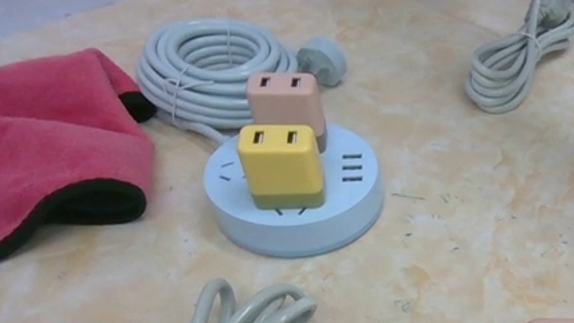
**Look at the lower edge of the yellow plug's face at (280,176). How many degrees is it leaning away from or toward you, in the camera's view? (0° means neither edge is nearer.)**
away by 40 deg

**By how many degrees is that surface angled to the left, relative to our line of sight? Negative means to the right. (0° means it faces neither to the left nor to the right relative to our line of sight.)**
7

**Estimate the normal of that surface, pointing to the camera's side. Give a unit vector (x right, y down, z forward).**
[-0.09, 0.62, -0.78]

